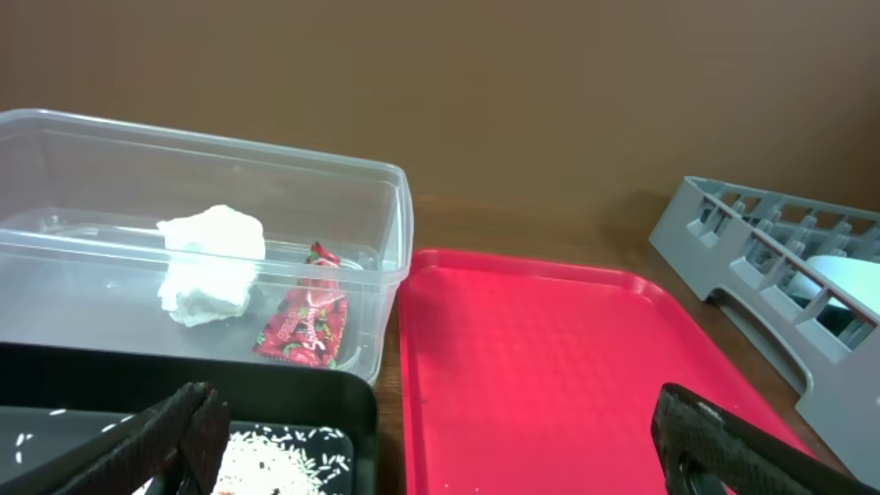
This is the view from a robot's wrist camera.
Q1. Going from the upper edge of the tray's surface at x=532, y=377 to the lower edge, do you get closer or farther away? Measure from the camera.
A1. Closer.

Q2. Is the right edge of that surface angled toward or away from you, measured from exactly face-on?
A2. Away.

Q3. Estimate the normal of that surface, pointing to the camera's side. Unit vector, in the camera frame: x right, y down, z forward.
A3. x=0.19, y=-0.85, z=-0.49

